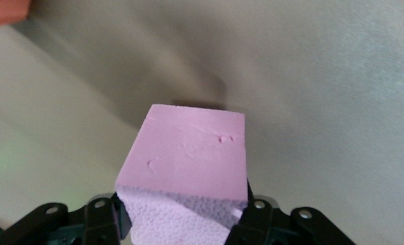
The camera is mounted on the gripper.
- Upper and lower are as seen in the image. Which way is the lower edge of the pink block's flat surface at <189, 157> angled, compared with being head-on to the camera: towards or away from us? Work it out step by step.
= Normal (right, down, forward): x=0.04, y=-0.75, z=-0.66
Result: Towards
